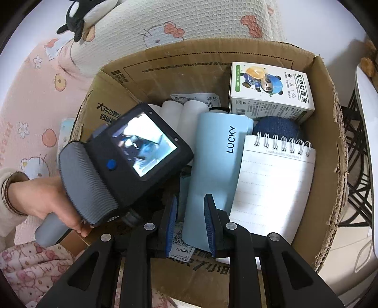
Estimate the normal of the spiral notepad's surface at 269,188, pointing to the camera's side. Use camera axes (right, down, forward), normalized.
(-0.35, -0.02, -0.94)
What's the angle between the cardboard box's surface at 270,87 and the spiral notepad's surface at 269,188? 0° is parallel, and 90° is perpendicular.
9 degrees.
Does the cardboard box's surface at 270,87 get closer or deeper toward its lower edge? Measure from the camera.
Closer.
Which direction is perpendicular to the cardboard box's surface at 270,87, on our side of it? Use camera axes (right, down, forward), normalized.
(-0.31, -0.17, -0.94)
